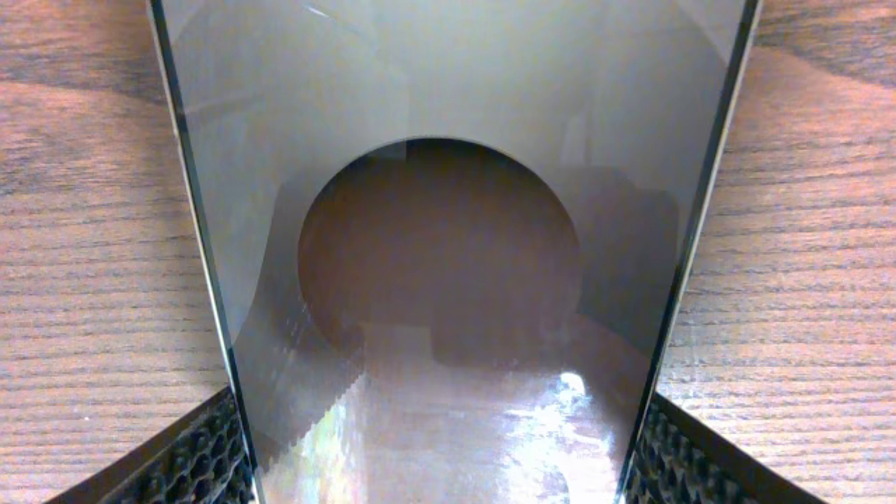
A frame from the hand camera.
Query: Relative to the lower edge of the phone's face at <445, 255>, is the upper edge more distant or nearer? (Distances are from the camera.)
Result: nearer
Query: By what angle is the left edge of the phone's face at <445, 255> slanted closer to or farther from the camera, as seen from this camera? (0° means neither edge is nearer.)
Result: 0°
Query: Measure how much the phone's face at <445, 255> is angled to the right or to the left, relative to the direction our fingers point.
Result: 0°
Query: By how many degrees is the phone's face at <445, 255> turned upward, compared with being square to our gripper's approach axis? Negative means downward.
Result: 4
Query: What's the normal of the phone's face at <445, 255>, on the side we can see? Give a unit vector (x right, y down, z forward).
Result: x=0.00, y=0.38, z=-0.93
